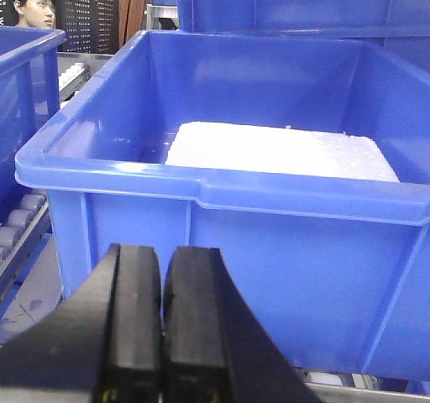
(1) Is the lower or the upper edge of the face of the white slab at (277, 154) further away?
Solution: The upper edge
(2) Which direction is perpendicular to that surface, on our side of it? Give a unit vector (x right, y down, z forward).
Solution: x=0.07, y=-0.85, z=-0.53
